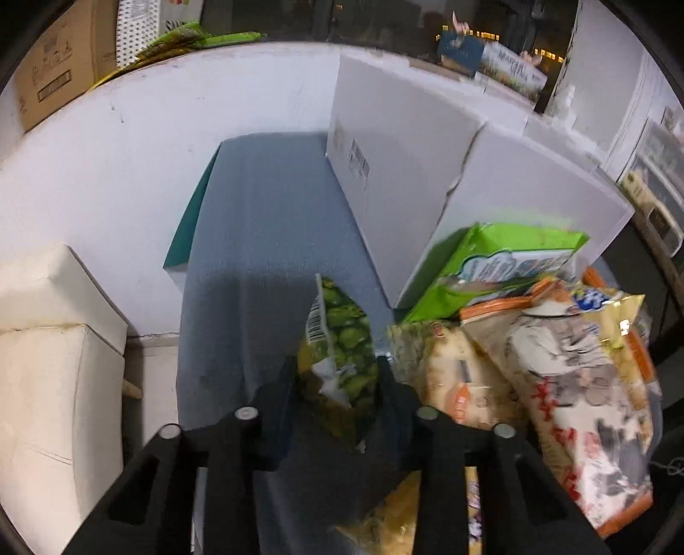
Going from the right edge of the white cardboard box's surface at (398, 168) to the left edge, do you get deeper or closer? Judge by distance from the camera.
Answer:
deeper
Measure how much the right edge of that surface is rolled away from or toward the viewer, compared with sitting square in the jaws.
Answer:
toward the viewer by 76°
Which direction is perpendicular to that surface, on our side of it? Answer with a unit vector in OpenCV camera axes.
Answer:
x=-0.97, y=0.10, z=-0.24
